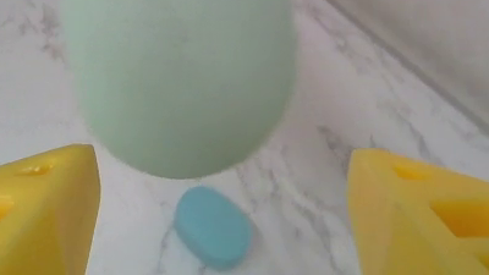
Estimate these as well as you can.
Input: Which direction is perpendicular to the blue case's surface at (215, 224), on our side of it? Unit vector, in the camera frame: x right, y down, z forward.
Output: (0.20, -0.53, -0.82)
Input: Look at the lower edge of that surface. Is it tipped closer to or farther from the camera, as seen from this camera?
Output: closer to the camera
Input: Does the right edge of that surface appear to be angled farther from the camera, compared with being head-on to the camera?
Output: yep
